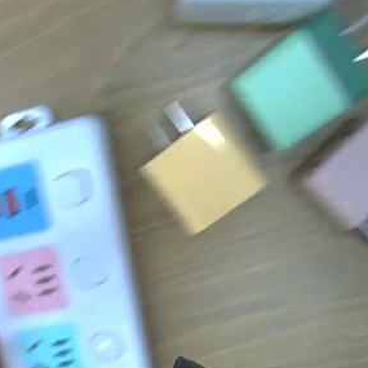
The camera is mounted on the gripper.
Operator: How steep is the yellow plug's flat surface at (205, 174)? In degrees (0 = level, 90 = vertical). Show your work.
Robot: Normal (right, down, forward): x=0.06, y=0.10, z=-0.99
Up: x=0.07, y=0.09, z=-0.99
Result: 1°
